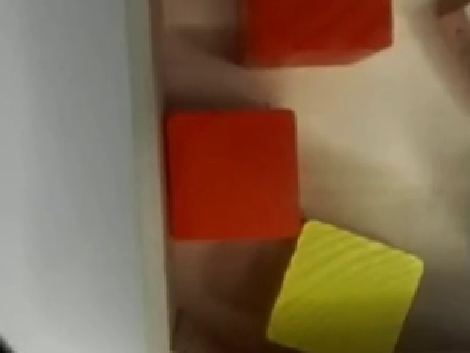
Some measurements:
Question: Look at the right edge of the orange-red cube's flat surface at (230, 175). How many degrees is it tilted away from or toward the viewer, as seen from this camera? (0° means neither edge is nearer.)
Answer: 6 degrees away.

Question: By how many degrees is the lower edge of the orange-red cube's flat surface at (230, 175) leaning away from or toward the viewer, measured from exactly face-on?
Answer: 2 degrees away.

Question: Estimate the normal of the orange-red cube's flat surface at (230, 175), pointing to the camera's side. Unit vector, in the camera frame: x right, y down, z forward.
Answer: (0.11, 0.03, -0.99)

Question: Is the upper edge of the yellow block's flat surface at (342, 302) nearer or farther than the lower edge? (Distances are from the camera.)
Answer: Nearer.

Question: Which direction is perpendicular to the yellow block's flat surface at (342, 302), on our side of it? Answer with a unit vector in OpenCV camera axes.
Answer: (0.06, 0.10, -0.99)

